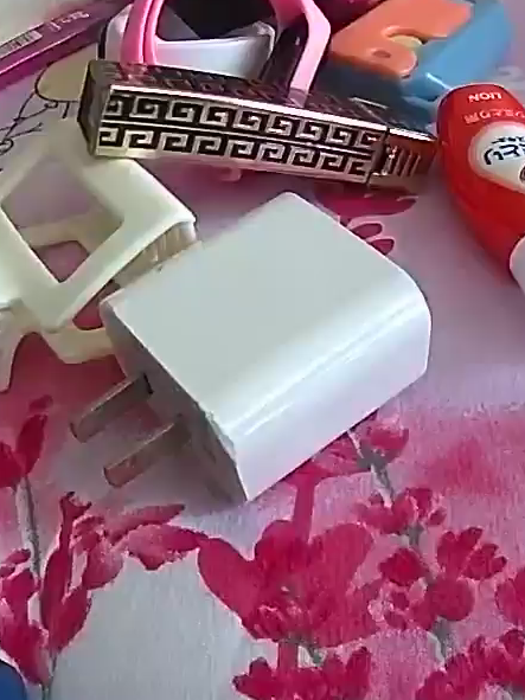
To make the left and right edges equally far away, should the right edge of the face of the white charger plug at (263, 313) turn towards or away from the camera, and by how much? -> turn it away from the camera by 7 degrees
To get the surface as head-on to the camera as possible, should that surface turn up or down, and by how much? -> turn it down by 41 degrees
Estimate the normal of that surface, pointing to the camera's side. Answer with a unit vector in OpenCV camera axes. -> x=-0.09, y=-0.61, z=-0.78
